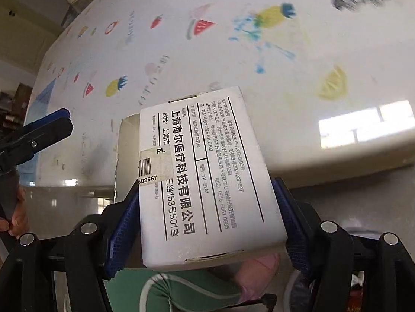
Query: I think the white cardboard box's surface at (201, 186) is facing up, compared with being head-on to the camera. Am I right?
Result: yes
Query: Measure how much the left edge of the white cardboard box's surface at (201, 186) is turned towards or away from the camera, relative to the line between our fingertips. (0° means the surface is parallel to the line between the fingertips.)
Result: 7 degrees away
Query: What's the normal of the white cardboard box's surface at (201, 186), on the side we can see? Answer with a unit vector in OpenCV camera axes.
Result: [-0.13, -0.54, -0.83]
